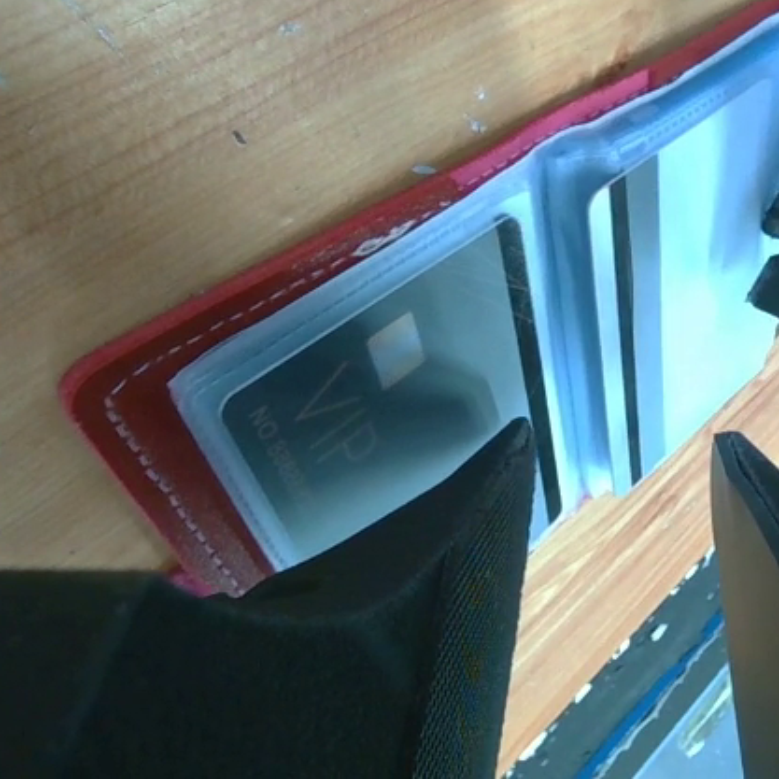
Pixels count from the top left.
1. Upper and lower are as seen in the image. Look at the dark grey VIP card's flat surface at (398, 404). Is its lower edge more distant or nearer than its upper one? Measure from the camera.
More distant.
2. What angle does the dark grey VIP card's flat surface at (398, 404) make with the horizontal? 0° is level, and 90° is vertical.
3 deg.
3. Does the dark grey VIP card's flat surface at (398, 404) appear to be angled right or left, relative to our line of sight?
Right.
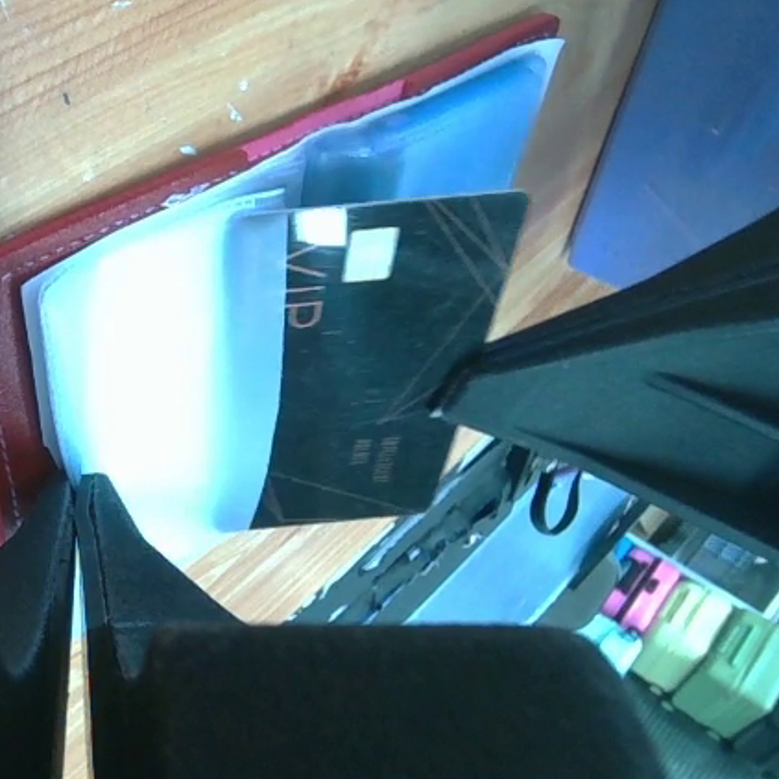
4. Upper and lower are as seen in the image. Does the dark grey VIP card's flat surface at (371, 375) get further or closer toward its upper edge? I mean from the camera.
Closer.
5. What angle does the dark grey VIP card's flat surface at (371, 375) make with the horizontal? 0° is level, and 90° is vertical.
33 deg.
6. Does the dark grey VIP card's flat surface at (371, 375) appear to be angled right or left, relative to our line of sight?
Right.
